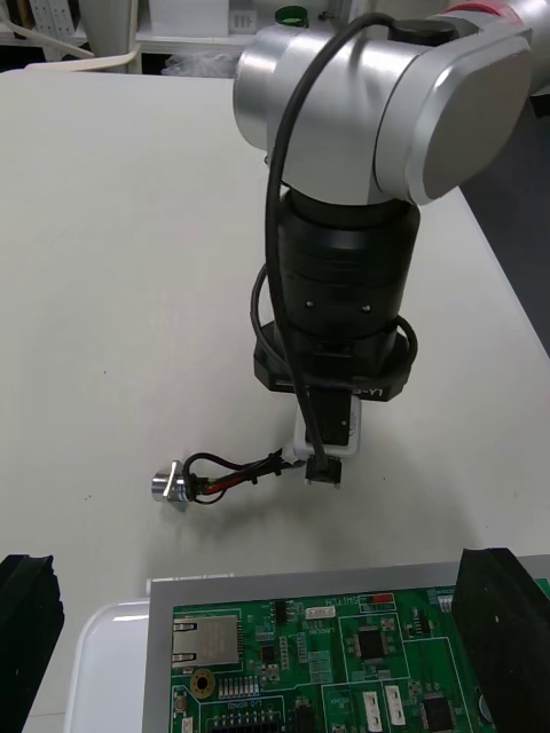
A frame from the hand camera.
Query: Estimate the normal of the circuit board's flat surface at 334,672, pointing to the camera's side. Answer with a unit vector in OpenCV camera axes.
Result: (0.09, -0.55, -0.83)
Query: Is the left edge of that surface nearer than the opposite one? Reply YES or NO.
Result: YES
